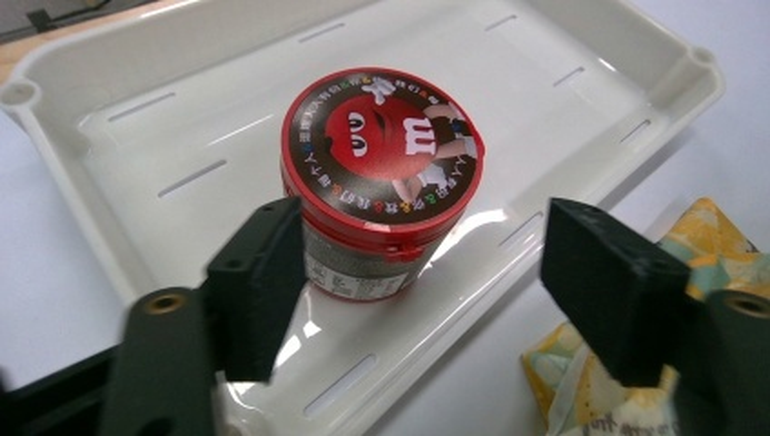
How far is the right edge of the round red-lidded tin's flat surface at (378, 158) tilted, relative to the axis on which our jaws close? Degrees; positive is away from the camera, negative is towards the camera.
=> 7
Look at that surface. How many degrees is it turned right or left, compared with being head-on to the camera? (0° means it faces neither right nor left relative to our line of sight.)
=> 7 deg right
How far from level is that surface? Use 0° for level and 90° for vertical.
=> 3 deg
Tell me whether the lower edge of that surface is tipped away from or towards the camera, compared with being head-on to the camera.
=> towards the camera
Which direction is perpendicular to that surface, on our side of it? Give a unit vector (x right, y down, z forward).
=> [0.12, -0.40, -0.91]
